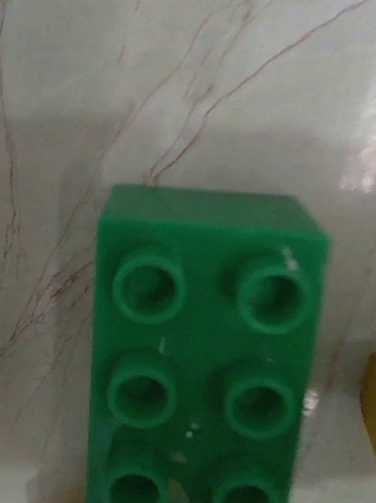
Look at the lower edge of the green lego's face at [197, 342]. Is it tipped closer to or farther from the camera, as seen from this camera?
farther from the camera
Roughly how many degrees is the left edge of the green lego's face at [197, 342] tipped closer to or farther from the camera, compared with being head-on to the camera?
3 deg closer to the camera
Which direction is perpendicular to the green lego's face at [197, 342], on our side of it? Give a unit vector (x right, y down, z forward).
(0.03, 0.33, -0.94)
